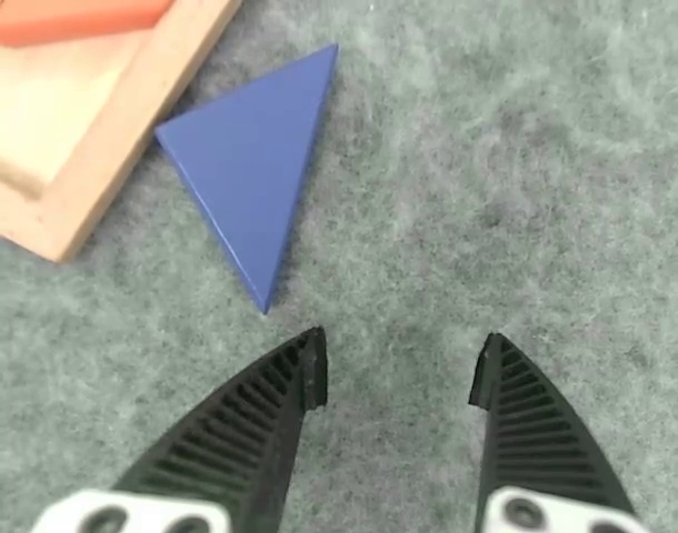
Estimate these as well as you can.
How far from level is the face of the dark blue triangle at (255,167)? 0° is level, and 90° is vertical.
2°

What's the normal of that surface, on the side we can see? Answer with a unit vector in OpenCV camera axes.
x=0.22, y=0.02, z=-0.98

